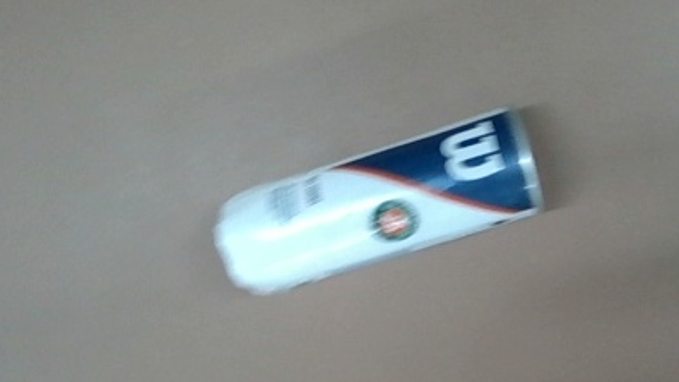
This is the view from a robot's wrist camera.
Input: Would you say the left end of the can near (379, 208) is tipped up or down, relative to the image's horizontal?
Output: down
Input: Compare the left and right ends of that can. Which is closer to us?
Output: the right end
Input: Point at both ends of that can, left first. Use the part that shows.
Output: (221, 258) and (534, 159)
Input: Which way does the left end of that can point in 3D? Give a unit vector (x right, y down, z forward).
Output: [-0.92, 0.31, 0.24]
